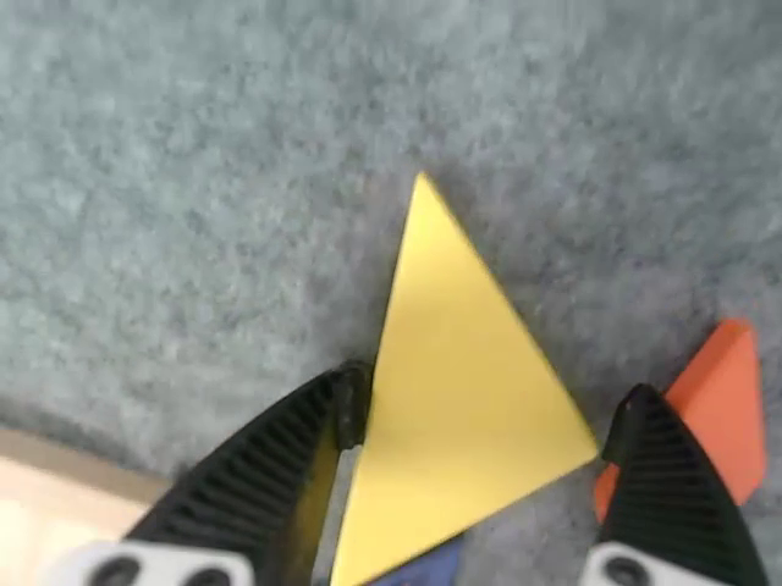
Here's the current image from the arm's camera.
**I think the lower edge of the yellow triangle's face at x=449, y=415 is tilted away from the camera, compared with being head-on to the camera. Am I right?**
yes

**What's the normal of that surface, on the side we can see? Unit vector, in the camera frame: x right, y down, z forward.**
x=-0.01, y=0.31, z=-0.95

